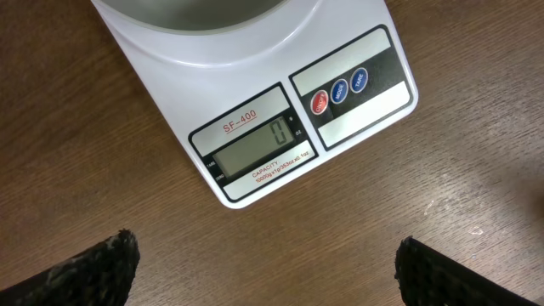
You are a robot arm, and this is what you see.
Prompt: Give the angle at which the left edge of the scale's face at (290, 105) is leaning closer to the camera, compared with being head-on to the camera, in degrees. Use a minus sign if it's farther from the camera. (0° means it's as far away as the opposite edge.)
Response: 10

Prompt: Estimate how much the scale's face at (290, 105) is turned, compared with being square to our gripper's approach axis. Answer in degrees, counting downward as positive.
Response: -12

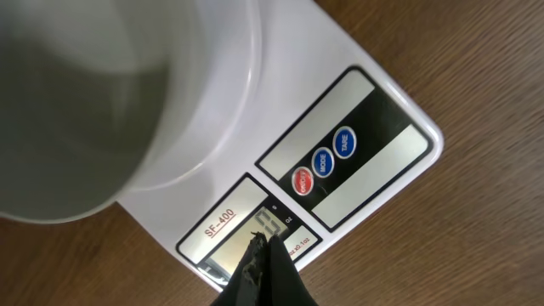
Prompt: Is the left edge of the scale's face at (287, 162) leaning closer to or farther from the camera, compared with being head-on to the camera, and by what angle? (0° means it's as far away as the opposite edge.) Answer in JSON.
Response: {"direction": "farther", "degrees": 4}

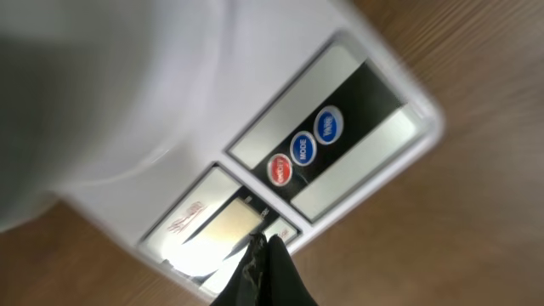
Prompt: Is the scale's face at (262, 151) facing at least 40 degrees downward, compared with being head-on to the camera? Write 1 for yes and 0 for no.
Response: 0

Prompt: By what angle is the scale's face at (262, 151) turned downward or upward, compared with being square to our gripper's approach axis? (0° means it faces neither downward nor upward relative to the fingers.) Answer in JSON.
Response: {"direction": "up", "degrees": 3}

